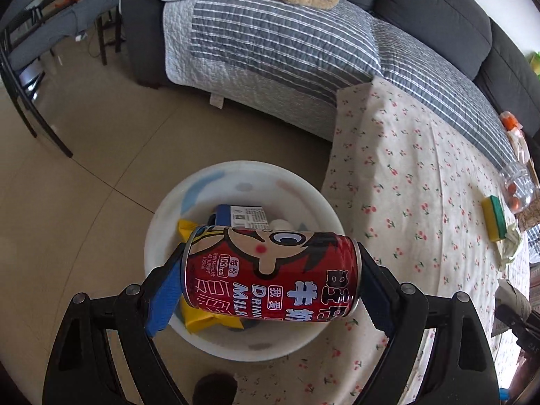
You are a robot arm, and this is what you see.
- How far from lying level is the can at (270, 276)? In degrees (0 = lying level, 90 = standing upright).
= 11 deg
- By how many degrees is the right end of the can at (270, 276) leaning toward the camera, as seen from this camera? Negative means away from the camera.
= 1
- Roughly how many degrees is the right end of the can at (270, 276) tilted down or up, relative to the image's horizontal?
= Down by 5 deg
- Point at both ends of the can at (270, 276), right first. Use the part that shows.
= (361, 279) and (181, 263)
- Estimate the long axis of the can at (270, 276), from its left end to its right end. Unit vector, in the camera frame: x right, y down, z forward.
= x=1.00, y=0.08, z=-0.05
